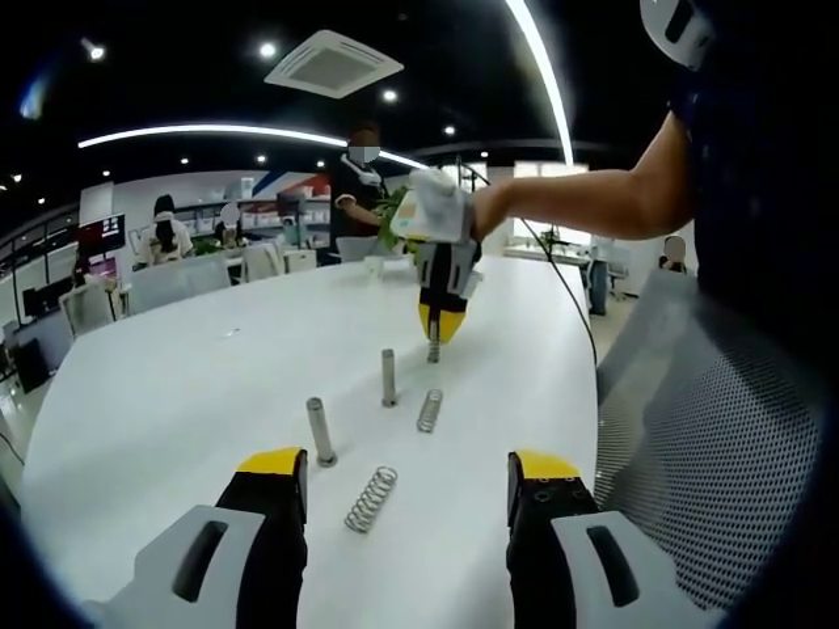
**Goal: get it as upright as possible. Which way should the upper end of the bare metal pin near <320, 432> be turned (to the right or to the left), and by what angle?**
0°

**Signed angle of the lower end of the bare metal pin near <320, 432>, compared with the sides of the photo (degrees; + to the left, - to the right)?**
-13

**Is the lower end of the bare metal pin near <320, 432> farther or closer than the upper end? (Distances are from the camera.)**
farther

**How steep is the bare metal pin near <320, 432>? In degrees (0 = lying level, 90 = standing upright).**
87°

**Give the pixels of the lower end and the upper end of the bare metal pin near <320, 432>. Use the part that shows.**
<329, 466> and <312, 397>

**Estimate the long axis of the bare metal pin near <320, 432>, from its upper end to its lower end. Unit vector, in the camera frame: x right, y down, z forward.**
(-0.04, 0.94, 0.33)

